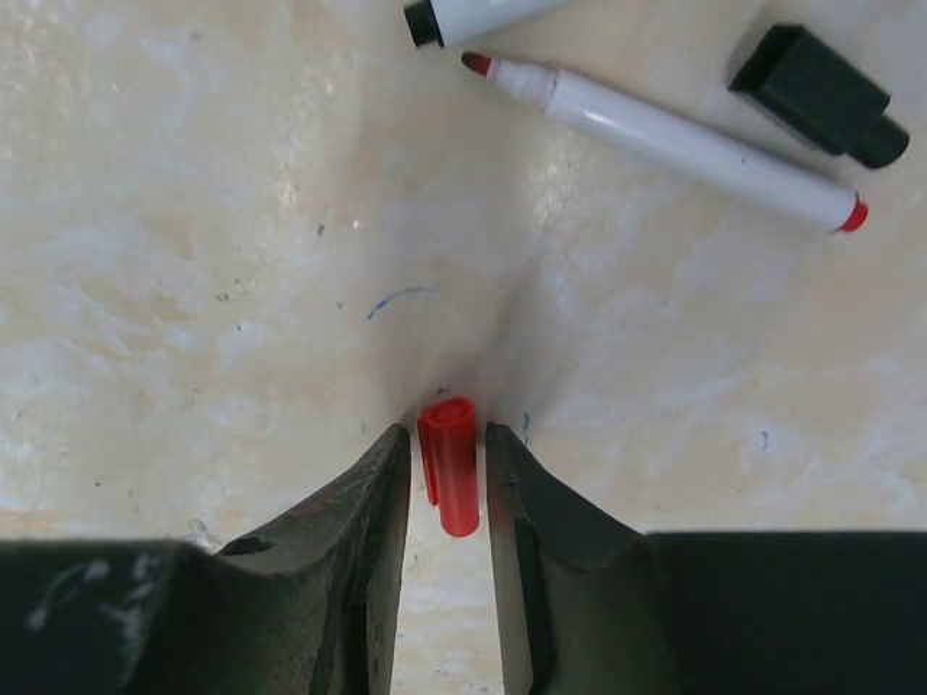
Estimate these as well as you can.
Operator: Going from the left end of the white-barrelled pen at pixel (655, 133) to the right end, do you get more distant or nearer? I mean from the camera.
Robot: more distant
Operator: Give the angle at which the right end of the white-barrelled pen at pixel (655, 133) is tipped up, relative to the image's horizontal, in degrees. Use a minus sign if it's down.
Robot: -22
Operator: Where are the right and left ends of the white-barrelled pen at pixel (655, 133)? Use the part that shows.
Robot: (865, 220) and (463, 56)
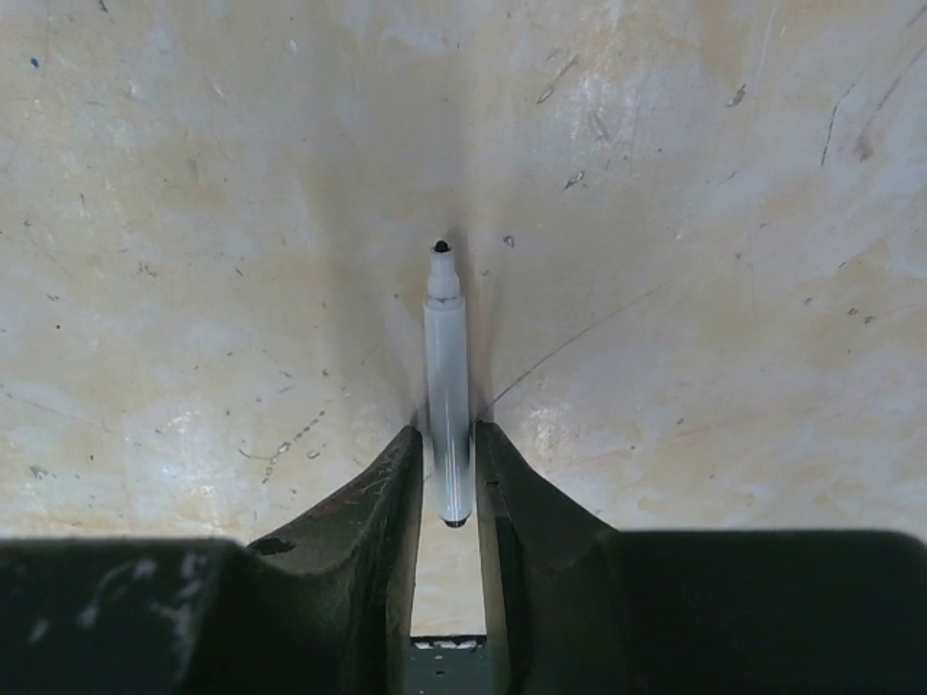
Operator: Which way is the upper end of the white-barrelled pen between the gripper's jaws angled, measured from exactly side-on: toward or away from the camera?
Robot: toward
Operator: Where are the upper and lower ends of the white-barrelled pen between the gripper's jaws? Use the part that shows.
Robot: (441, 241) and (454, 526)
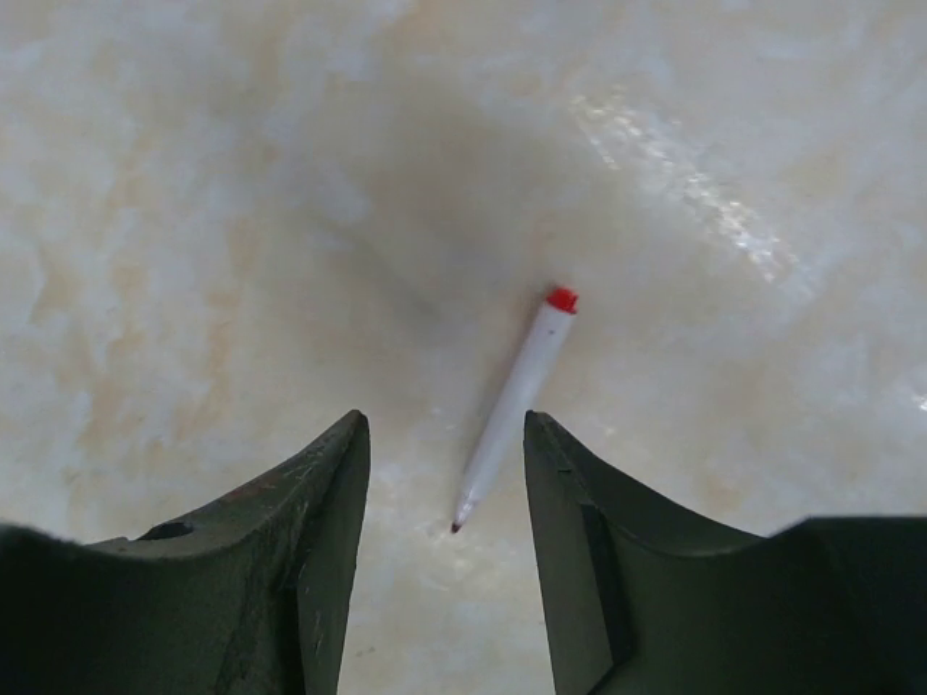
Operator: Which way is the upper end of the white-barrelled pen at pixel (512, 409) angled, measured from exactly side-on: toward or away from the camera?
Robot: toward
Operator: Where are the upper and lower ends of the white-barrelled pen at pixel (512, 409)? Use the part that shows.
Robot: (568, 289) and (454, 532)
